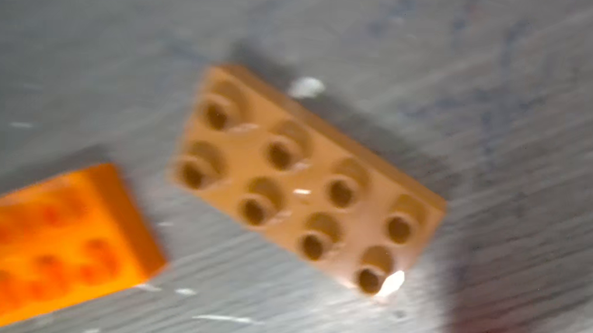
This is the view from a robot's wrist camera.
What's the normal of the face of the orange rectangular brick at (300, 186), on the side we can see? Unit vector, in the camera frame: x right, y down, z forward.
x=-0.46, y=0.23, z=-0.86
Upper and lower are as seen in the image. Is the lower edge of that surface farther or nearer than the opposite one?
farther
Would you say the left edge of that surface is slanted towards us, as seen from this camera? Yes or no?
no
